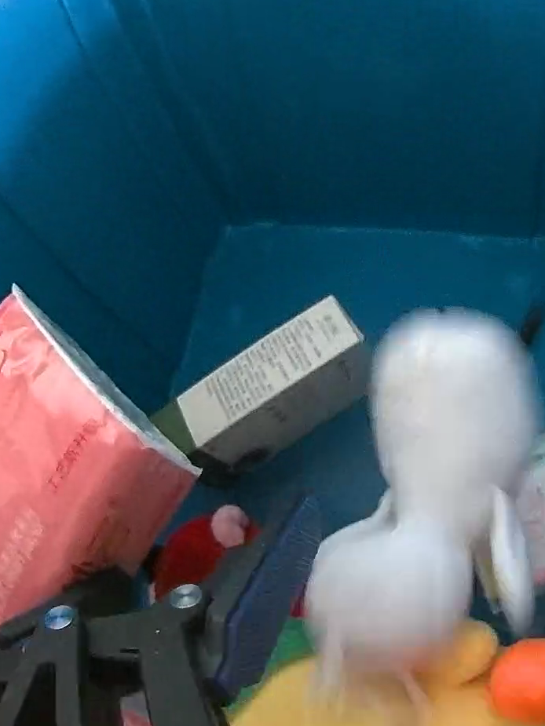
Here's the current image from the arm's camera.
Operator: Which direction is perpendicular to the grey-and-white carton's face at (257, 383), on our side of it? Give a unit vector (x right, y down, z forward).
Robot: x=-0.33, y=-0.33, z=-0.88
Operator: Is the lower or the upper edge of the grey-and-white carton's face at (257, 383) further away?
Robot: The upper edge
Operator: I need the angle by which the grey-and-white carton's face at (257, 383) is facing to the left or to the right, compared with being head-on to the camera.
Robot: To the left by 22°
